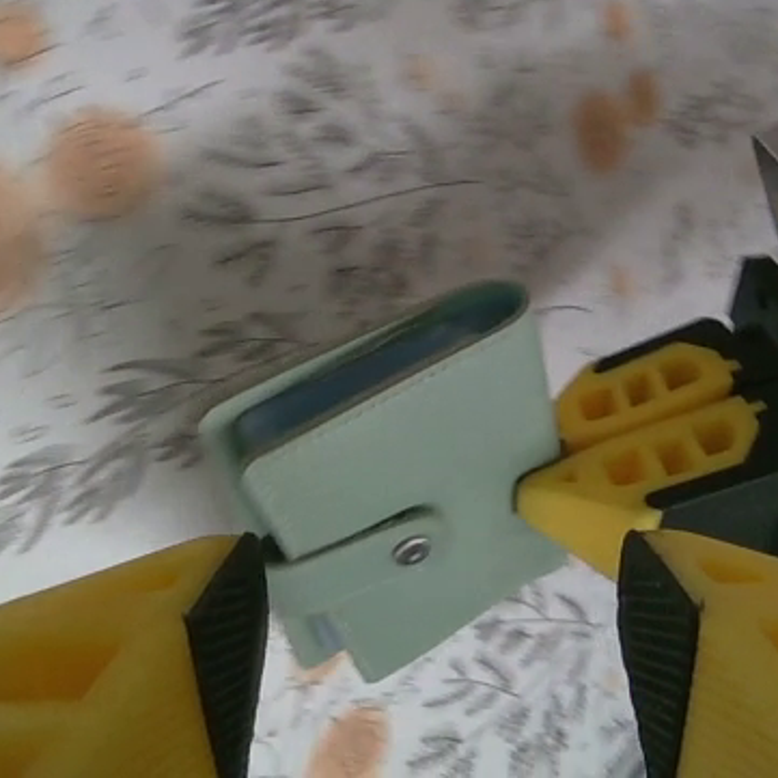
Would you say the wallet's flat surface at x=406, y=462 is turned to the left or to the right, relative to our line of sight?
right
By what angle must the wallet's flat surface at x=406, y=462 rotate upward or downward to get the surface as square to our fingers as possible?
turn it 8 deg up
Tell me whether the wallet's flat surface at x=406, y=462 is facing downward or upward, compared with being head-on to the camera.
down
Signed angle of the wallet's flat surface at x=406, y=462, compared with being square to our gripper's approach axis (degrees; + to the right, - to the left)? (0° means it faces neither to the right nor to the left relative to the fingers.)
28
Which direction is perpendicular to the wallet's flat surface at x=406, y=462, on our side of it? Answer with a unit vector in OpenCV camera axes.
x=0.43, y=0.59, z=-0.68
